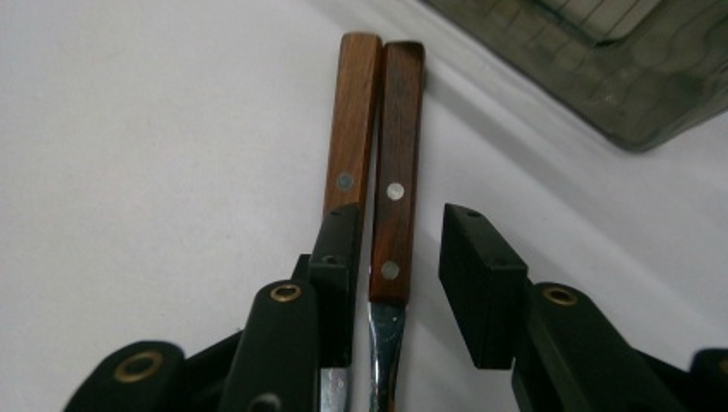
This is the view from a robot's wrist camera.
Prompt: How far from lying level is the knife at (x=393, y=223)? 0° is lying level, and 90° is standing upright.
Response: 3°

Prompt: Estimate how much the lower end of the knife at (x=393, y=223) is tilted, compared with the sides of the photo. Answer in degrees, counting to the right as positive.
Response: -4

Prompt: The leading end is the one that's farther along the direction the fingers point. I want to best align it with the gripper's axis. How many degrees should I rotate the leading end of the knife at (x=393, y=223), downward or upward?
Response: Turn it down by 62°

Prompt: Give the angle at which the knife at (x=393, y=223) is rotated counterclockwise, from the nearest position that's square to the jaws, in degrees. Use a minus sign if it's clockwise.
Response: -5

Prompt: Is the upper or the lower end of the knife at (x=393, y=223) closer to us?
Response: Lower

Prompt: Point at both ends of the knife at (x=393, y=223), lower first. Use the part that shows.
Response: (x=381, y=411) and (x=405, y=41)

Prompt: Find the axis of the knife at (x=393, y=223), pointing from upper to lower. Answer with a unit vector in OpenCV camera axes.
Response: [-0.08, 0.98, -0.18]

